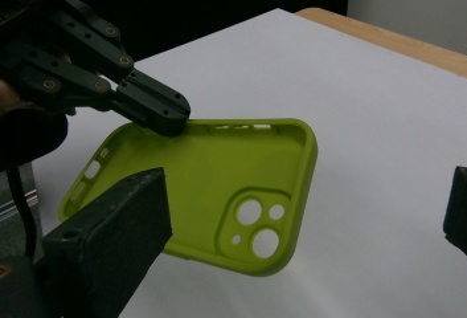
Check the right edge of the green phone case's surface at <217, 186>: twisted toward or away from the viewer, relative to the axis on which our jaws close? toward
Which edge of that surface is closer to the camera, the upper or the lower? lower
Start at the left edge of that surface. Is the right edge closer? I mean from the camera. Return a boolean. true
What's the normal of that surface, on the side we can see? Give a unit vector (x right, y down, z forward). (-0.48, -0.50, -0.72)
